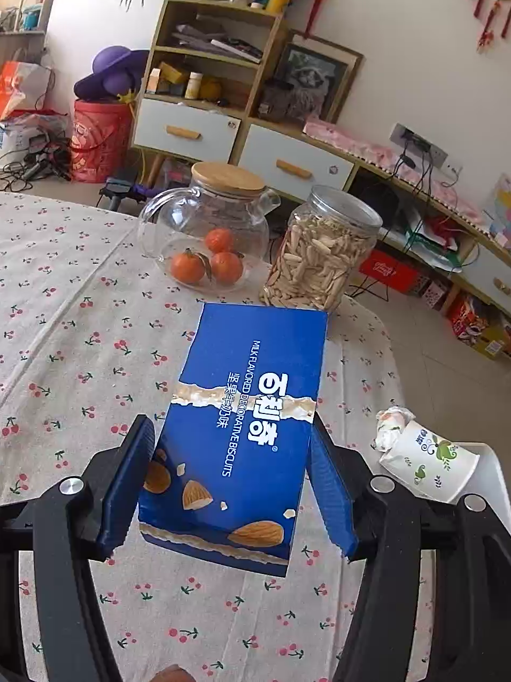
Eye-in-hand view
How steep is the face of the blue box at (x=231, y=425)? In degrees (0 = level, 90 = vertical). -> 27 degrees
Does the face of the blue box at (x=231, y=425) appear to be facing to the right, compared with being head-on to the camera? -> No
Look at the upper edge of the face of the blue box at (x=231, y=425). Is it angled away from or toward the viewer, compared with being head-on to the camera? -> Away
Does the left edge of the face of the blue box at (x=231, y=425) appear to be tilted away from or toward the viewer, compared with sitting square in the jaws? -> Away
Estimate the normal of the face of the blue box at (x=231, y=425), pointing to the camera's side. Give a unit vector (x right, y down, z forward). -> (-0.13, -0.60, -0.79)
